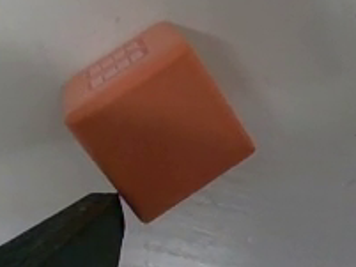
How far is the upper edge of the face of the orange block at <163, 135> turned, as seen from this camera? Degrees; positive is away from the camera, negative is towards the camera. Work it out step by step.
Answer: Normal (right, down, forward): [0.13, 0.26, -0.96]
Result: -15
